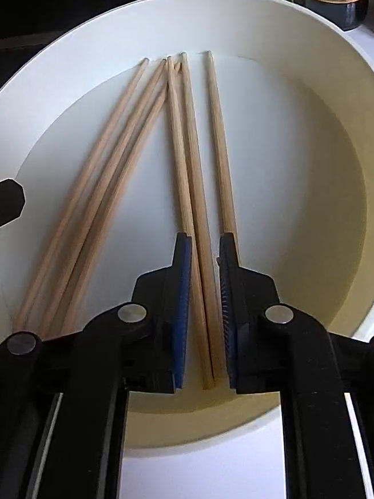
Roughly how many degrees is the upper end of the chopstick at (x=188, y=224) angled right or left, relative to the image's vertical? left by 7°
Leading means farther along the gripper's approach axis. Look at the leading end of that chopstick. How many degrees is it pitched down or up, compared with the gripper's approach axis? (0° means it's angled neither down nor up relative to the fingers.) up by 43°
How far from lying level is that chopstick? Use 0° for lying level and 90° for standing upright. 2°
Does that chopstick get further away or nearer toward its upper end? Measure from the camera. further away
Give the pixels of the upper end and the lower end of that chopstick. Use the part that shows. (x=168, y=58) and (x=211, y=388)
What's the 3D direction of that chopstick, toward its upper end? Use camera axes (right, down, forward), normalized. x=-0.11, y=-0.94, z=0.32
